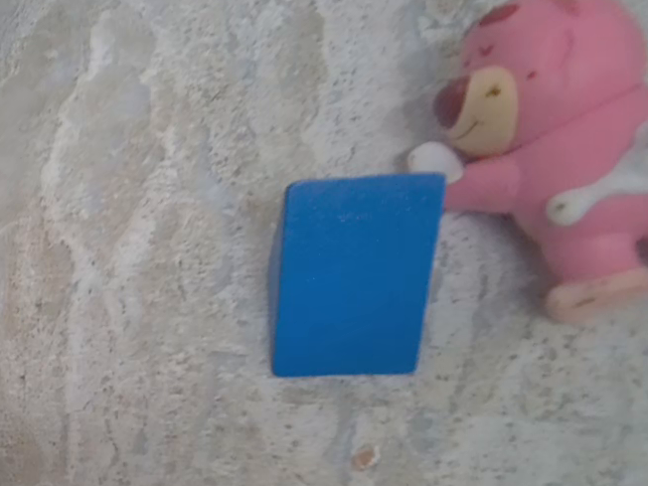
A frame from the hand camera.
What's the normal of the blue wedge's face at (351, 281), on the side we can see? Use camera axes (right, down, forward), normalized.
[0.21, 0.19, -0.96]
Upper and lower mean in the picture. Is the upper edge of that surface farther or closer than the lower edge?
closer
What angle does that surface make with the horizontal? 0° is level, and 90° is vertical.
45°
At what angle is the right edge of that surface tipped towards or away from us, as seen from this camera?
away by 14°
